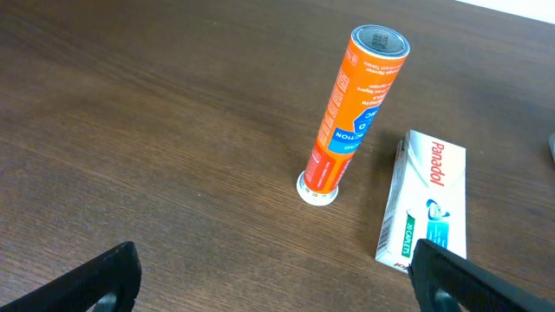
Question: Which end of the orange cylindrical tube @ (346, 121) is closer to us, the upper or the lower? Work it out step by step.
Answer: Ends: lower (311, 204); upper (384, 27)
Axis, upper to lower (right, down, forward): (-0.09, 0.59, 0.80)
Result: Upper.

